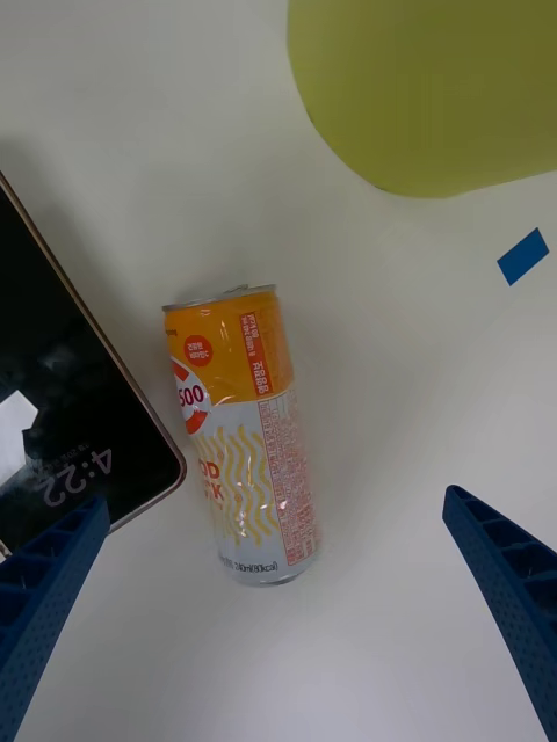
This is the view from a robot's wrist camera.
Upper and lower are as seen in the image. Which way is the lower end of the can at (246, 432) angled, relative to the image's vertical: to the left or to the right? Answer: To the right.
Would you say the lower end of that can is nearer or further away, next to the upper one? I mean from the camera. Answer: Further away.
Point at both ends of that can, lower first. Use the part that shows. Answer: (279, 583) and (214, 291)
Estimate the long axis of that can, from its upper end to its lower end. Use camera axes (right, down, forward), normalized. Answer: [0.20, 0.97, 0.15]
